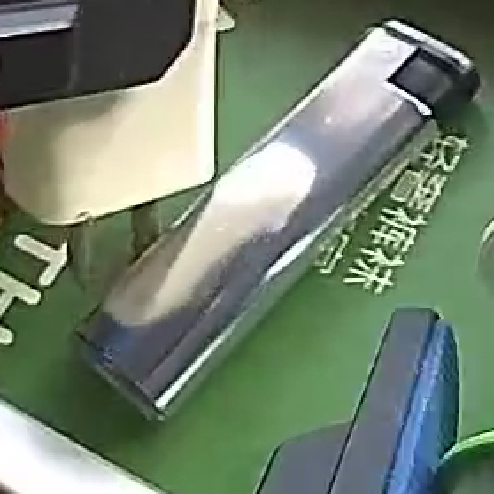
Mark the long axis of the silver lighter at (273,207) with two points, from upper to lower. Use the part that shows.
(439,32) and (111,385)
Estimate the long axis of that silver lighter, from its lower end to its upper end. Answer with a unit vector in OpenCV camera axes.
[0.67, -0.72, 0.20]
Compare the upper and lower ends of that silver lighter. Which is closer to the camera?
the lower end
